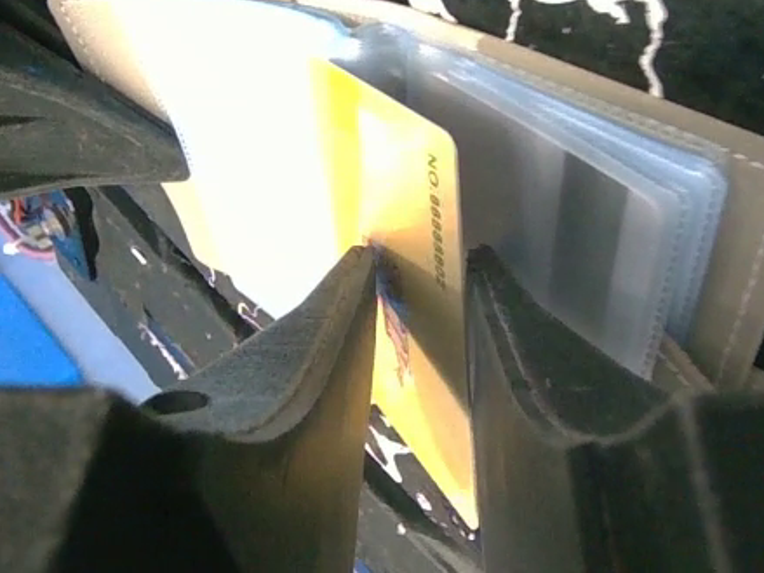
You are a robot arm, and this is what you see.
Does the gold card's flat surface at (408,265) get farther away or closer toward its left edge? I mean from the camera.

Farther away

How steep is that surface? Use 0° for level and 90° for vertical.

9 deg

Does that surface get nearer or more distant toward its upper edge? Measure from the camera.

Nearer

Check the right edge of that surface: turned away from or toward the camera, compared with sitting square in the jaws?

Toward

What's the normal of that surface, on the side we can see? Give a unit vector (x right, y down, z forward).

[-0.81, 0.41, -0.43]

